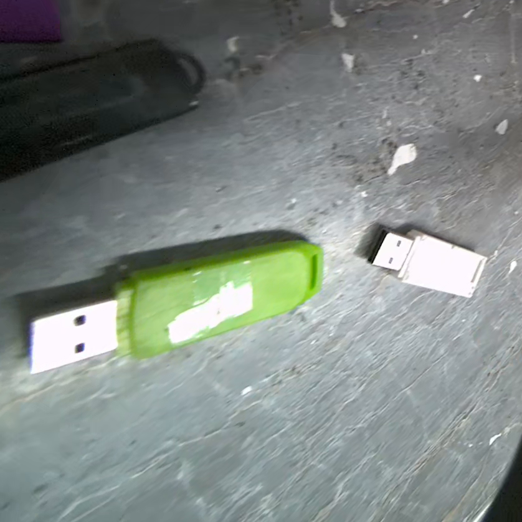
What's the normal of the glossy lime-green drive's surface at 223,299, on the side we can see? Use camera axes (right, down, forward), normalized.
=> [0.34, 0.30, -0.89]
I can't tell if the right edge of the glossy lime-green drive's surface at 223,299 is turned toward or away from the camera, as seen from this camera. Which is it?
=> Away
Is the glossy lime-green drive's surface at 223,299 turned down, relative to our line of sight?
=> Yes
